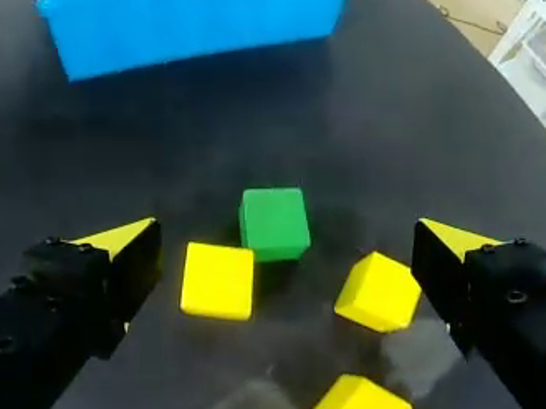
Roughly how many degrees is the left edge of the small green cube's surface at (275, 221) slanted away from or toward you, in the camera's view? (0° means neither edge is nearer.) 8° toward
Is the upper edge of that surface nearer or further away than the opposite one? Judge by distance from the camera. Further away
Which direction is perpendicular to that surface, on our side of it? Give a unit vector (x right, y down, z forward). x=0.12, y=-0.36, z=-0.93
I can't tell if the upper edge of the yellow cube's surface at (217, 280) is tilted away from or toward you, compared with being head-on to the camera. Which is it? Away
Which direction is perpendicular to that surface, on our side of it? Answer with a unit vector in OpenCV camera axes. x=0.09, y=-0.39, z=-0.91
